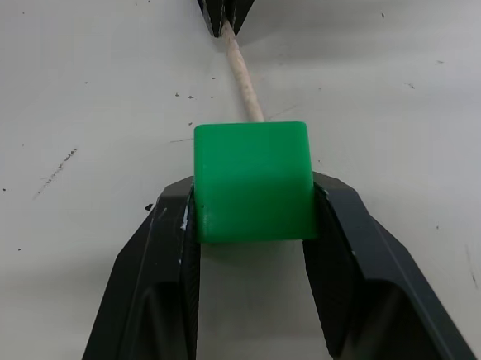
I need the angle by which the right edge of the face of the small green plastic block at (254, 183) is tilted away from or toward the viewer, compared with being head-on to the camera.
3° away from the viewer

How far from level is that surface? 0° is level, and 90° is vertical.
5°

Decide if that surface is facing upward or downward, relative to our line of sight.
upward

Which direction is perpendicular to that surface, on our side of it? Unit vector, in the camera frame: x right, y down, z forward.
x=0.00, y=-0.25, z=-0.97

